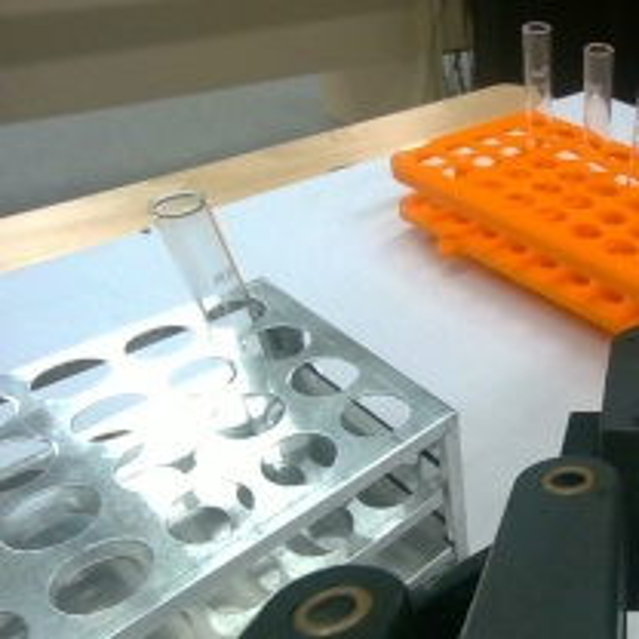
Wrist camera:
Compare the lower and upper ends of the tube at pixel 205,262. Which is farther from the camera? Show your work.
Ends: lower 238,326; upper 170,193
Axis, upper to lower (right, down, forward): x=0.27, y=0.77, z=0.58
Result: Lower
